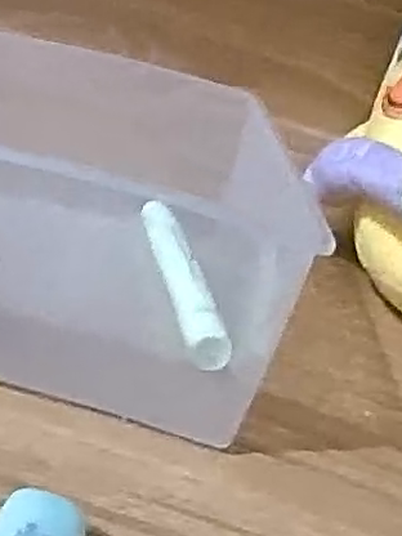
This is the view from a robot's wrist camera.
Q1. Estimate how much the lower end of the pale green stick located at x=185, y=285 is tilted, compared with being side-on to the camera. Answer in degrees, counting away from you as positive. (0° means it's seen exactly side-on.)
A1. 28

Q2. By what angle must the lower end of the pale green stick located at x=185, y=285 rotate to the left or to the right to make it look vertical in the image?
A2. Turn it 21 degrees left.

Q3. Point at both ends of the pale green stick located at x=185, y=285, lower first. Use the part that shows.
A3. x=217, y=372 and x=149, y=201

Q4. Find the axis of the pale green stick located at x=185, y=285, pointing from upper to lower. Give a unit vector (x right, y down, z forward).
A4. [0.31, 0.83, 0.45]

